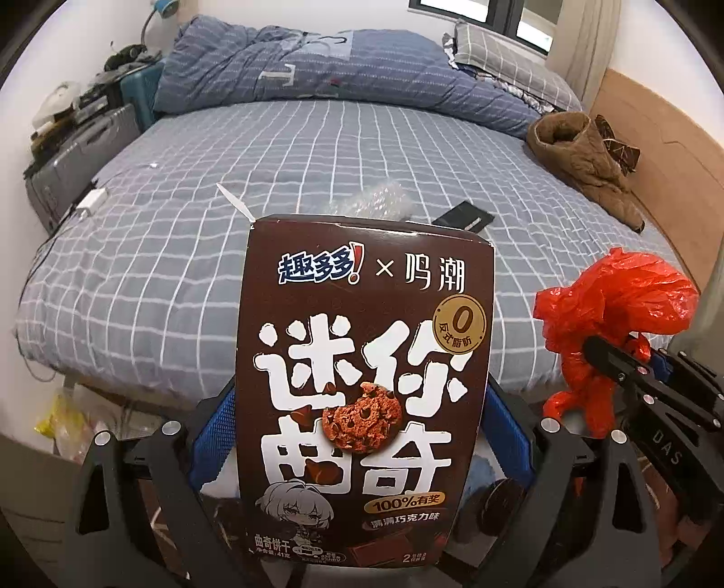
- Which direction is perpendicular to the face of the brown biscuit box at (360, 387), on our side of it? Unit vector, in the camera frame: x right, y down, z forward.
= (0.04, -0.08, -1.00)
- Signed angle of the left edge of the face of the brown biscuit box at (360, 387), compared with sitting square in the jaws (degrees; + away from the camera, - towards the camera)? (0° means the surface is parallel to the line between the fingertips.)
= -1
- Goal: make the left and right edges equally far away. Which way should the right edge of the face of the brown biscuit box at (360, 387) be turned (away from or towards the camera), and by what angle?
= Turn it 2 degrees towards the camera
